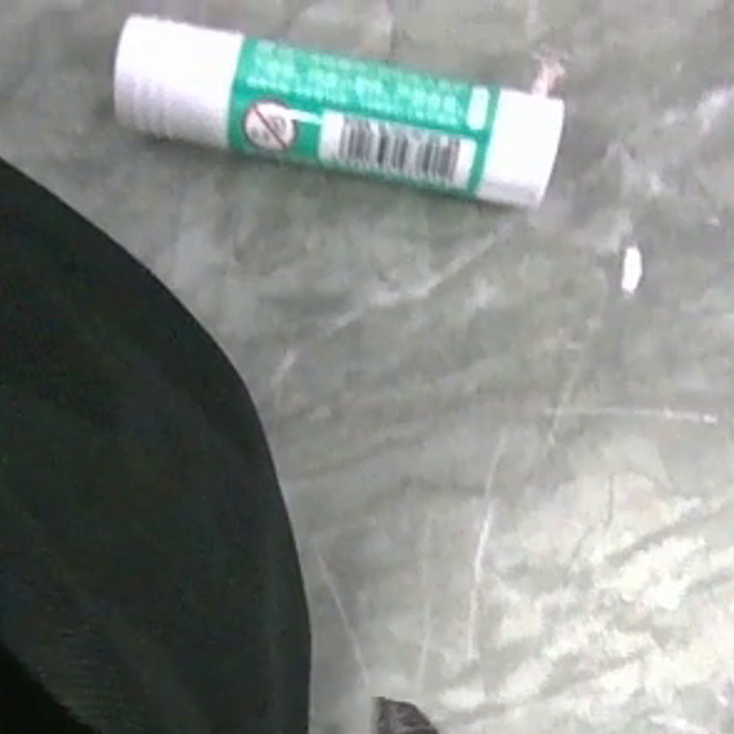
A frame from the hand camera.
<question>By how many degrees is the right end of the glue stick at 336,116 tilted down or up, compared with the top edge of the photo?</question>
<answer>12° down</answer>
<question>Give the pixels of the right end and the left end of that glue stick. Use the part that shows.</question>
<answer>553,163 and 114,68</answer>
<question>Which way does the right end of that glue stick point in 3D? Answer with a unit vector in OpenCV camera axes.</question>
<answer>x=0.98, y=0.22, z=-0.02</answer>
